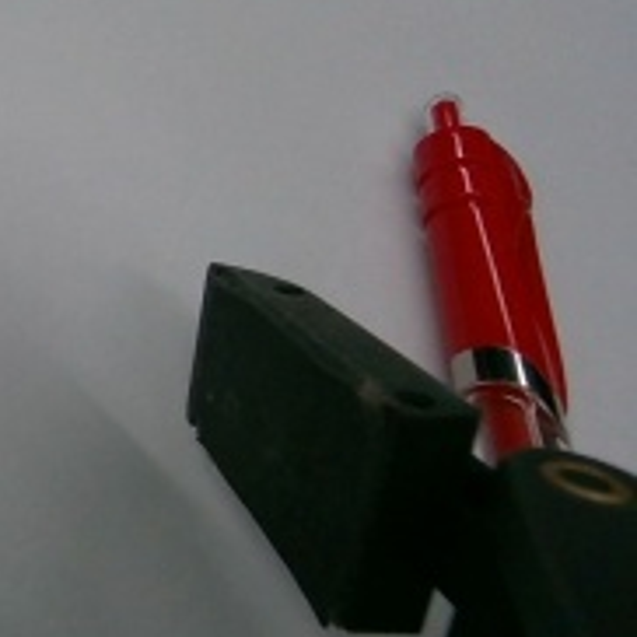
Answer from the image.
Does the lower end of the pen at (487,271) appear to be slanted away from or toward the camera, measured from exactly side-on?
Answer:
Toward.
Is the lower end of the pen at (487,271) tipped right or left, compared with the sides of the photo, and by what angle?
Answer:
12° right.
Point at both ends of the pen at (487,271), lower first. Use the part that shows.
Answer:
(526,456) and (450,96)
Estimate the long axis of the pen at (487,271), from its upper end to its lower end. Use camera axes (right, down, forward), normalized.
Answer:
[0.04, 0.87, -0.49]
